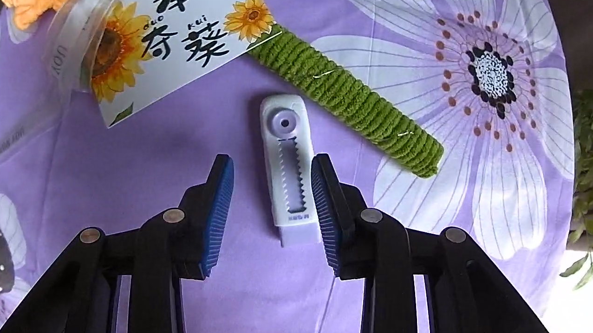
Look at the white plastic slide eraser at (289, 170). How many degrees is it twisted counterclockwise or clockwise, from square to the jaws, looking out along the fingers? 8 deg counterclockwise.
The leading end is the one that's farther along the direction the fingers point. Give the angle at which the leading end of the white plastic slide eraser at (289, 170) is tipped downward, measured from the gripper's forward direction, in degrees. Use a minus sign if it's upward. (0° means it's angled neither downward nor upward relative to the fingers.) -59
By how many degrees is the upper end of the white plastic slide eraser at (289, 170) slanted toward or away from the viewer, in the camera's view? 1 deg toward the viewer.
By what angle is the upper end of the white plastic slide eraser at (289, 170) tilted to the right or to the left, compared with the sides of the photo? 7 deg to the left.
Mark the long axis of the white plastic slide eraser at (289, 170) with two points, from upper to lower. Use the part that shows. (280, 94) and (298, 245)
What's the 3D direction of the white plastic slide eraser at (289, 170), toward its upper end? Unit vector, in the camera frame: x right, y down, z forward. x=-0.12, y=-0.99, z=-0.01
